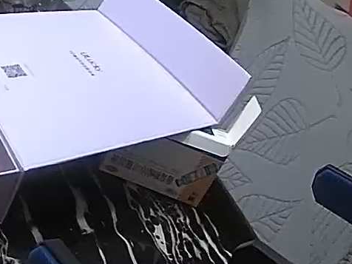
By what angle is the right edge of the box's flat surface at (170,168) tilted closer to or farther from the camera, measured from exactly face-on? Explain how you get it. Normal (right, down, forward): (0.10, 0.56, -0.82)
Result: 5 degrees farther from the camera
